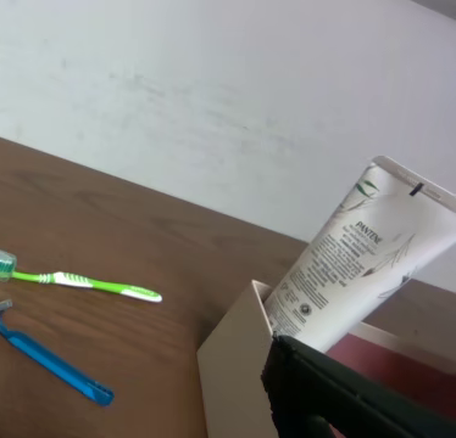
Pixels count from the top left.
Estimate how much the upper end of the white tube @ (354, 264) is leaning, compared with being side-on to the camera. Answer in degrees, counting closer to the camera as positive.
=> 7
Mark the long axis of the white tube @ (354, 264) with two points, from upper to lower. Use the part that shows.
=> (432, 177) and (287, 340)
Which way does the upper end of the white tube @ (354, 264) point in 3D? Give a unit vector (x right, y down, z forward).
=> x=0.54, y=-0.82, z=-0.17
